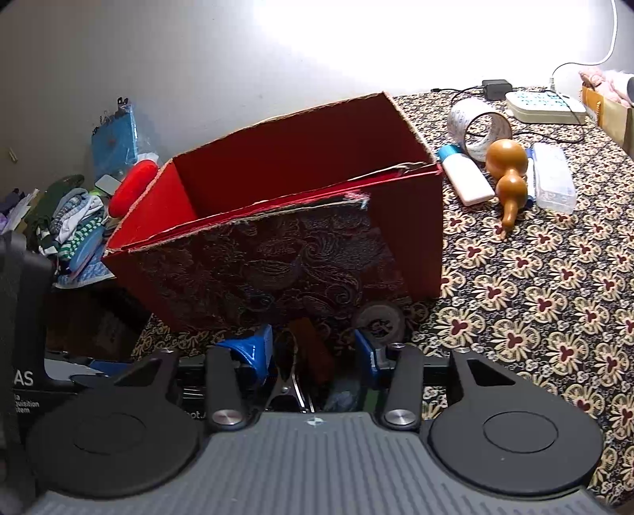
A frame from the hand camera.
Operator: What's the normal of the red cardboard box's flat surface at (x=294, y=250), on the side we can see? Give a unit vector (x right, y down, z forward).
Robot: x=-0.05, y=0.69, z=-0.72
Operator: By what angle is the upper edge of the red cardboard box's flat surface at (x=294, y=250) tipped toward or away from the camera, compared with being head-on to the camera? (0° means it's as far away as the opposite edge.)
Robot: toward the camera by 43 deg
